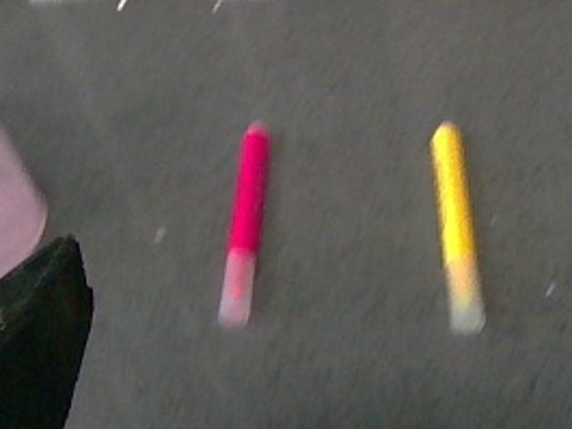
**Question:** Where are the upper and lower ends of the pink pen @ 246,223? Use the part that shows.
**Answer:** 259,123 and 234,327

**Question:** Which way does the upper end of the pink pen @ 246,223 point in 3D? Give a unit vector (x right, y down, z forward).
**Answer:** x=0.06, y=-0.78, z=0.63

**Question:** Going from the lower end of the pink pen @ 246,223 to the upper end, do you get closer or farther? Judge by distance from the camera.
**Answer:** farther

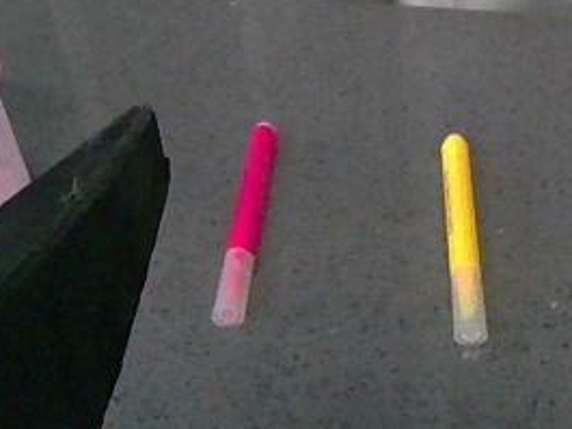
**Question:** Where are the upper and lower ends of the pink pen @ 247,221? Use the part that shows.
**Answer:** 268,123 and 225,326

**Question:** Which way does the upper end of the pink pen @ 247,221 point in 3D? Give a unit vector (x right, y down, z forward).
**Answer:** x=0.11, y=-0.75, z=0.65

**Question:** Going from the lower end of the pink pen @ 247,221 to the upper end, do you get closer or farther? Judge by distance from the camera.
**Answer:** farther

